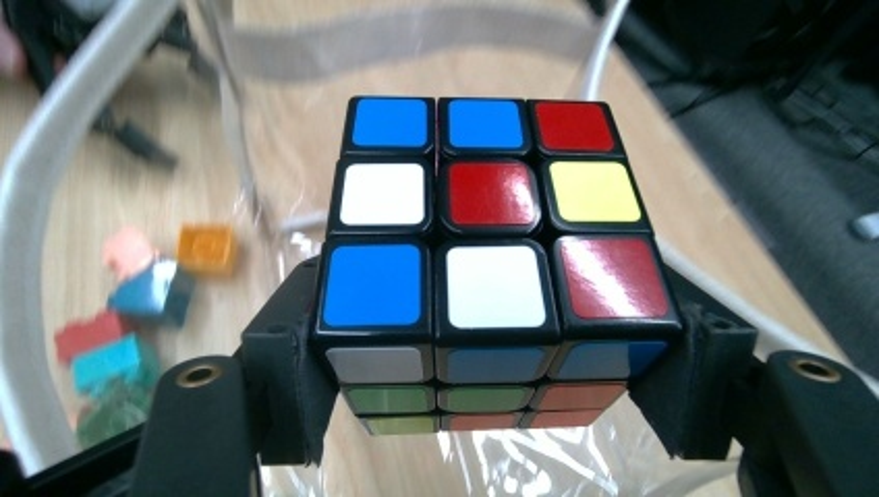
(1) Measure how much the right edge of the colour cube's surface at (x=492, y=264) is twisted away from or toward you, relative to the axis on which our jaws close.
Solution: 0 deg
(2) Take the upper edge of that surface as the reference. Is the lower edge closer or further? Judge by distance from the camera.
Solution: closer
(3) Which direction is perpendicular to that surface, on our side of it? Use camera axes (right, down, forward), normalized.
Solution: (0.02, -0.53, -0.85)
